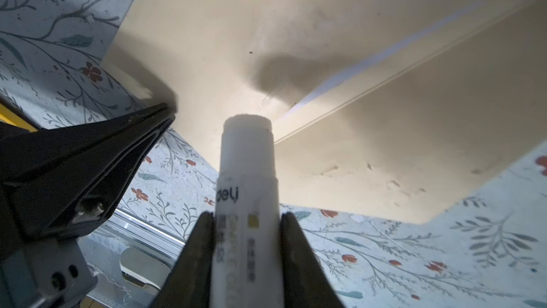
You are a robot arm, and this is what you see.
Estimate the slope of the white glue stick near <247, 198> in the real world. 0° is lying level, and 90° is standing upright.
64°.

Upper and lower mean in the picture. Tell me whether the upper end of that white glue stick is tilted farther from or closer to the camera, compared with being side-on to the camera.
Farther.

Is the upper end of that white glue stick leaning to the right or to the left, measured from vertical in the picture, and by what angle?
0°.

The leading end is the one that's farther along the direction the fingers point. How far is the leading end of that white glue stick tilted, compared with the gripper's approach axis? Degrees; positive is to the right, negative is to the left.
0

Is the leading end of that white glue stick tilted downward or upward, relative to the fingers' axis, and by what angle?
28° up.

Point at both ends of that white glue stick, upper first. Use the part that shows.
<247, 115> and <247, 307>

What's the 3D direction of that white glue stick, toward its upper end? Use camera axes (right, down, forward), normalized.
x=-0.05, y=-0.93, z=0.35

